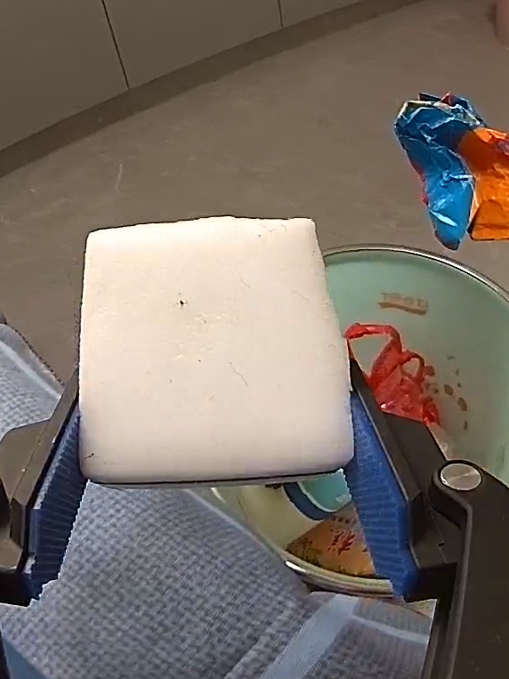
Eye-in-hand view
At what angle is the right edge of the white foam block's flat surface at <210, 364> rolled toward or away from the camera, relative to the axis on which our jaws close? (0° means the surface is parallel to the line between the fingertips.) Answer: 2° toward
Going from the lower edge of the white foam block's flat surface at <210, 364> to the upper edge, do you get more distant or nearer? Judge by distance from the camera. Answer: more distant
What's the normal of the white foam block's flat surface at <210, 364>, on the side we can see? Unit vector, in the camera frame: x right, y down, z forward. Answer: (0.06, -0.40, -0.92)
